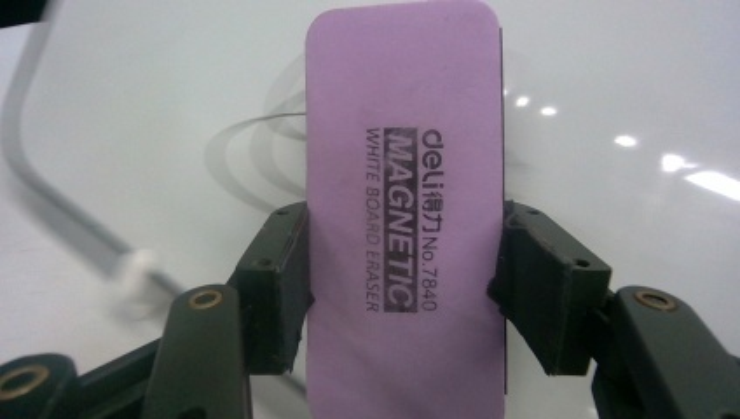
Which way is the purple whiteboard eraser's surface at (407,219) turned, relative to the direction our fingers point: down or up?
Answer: Up.
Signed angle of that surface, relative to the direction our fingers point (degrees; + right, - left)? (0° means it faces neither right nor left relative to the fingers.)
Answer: -6
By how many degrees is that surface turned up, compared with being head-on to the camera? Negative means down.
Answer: -7
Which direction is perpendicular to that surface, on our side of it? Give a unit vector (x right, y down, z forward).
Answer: x=-0.10, y=0.10, z=-0.99
